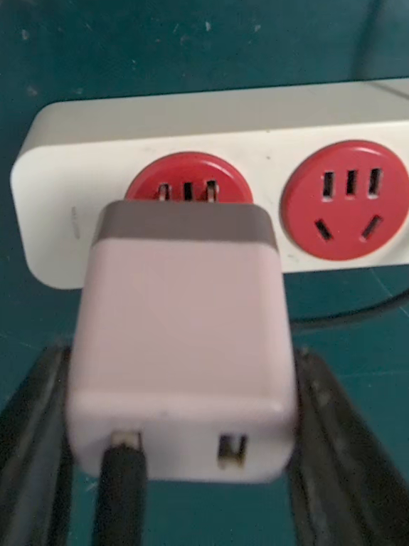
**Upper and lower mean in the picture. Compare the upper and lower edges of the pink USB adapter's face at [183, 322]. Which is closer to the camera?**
the lower edge

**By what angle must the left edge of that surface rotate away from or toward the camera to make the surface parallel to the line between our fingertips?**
turn it away from the camera by 1°

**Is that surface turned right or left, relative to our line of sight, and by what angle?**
right by 1°

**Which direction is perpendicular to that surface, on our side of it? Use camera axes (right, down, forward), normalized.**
(0.05, -0.52, -0.85)

